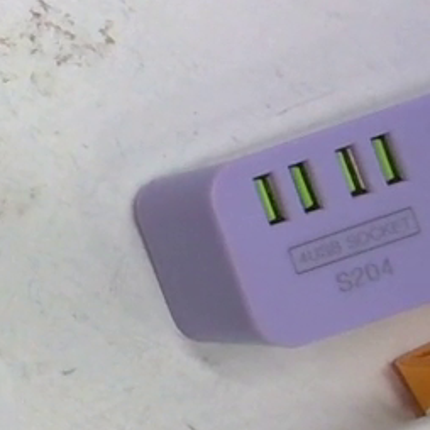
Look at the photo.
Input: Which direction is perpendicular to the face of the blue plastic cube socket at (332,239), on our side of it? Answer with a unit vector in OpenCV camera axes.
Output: x=0.56, y=-0.13, z=-0.82
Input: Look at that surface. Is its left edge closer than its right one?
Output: yes
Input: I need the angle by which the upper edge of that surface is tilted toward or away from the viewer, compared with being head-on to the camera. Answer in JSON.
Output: {"direction": "away", "degrees": 8}
